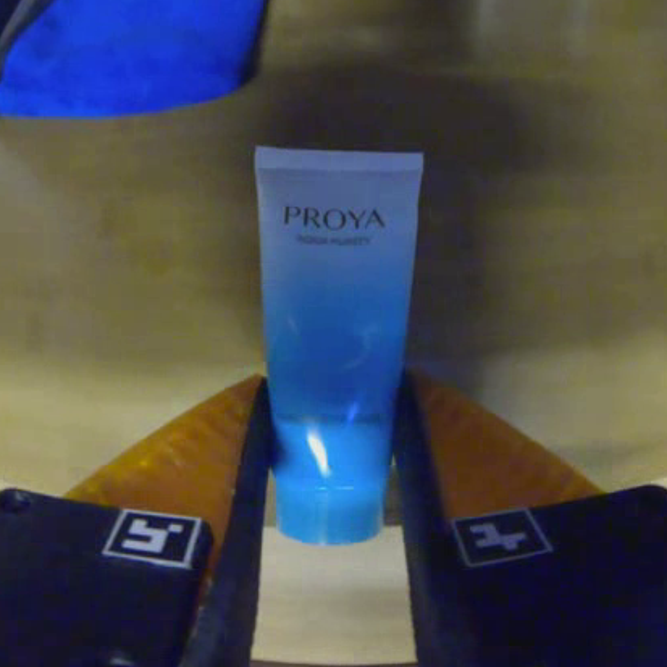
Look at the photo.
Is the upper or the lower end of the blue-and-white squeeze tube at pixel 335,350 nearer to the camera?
Upper
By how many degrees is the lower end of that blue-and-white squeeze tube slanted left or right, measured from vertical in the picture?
2 deg left
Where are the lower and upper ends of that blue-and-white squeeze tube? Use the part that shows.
327,545 and 343,149
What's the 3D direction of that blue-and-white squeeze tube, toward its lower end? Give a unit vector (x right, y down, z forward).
(-0.03, 0.94, 0.33)
